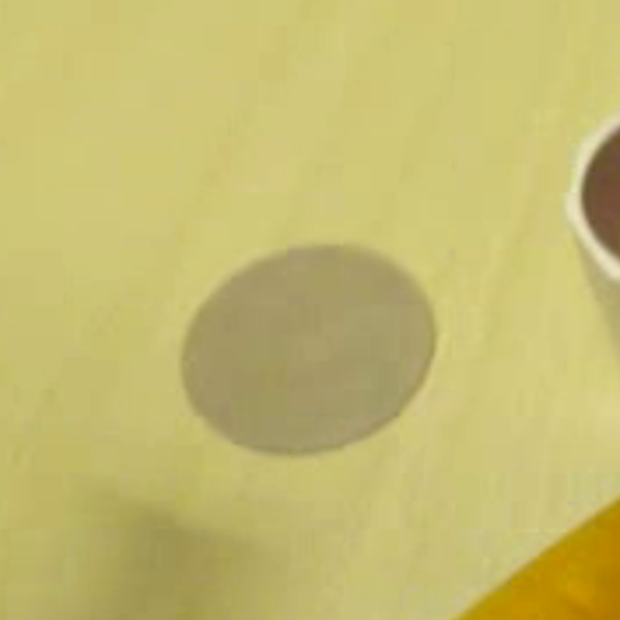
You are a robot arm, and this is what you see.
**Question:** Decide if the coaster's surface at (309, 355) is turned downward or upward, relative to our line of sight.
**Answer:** Upward.

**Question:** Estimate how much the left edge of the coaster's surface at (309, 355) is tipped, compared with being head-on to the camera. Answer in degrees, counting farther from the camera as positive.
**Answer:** 24

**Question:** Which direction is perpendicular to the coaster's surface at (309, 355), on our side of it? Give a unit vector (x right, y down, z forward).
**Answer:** (-0.34, -0.52, -0.78)

